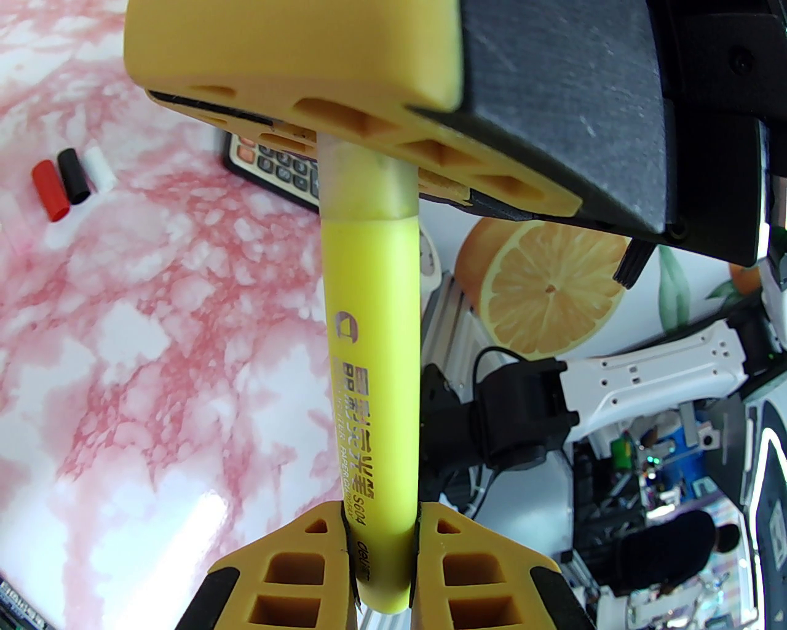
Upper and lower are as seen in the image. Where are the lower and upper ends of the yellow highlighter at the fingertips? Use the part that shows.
(386, 613) and (367, 132)
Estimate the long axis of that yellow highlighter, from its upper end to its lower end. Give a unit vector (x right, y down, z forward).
[0.02, 0.95, 0.30]
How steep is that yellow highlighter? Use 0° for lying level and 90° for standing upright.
29 degrees
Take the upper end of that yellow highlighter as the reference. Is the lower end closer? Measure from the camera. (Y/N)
N
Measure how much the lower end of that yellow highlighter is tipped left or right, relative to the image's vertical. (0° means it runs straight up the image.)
2 degrees right
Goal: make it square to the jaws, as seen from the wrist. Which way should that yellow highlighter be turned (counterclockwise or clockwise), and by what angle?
Turn it 3 degrees clockwise
